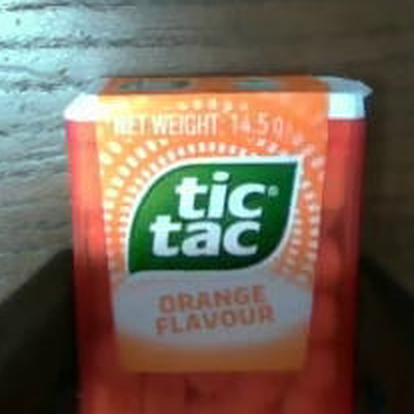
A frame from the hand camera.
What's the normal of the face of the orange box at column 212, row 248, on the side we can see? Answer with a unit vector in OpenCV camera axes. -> x=0.02, y=0.31, z=-0.95
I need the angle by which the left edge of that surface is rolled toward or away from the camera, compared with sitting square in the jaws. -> Toward by 5°.
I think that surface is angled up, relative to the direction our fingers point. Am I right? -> Yep.
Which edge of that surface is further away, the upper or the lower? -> Lower.
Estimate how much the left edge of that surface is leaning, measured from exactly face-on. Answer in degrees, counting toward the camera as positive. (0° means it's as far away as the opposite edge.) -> 2
